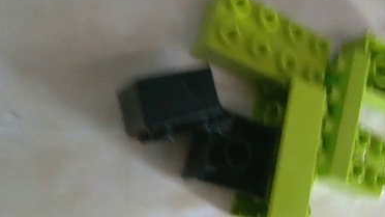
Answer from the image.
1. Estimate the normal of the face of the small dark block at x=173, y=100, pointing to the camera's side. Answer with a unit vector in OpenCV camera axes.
x=0.37, y=-0.13, z=-0.92
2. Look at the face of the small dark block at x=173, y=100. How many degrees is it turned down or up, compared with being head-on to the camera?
9 degrees up
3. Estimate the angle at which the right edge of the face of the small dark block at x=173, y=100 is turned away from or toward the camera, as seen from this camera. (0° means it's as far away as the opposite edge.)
19 degrees away
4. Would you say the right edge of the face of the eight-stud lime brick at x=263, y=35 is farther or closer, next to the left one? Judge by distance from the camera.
farther
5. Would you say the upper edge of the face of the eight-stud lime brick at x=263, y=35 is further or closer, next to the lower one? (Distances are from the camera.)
further
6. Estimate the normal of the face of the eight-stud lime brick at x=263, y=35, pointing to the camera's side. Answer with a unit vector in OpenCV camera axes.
x=0.36, y=-0.09, z=-0.93
